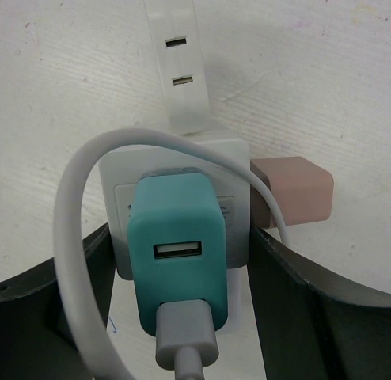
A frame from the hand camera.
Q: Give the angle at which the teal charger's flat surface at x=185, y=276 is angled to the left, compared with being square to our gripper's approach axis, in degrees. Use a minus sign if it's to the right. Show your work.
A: Normal (right, down, forward): (0.09, 0.24, -0.97)
Fingers: (-0.02, -0.76, 0.65)
Result: -4
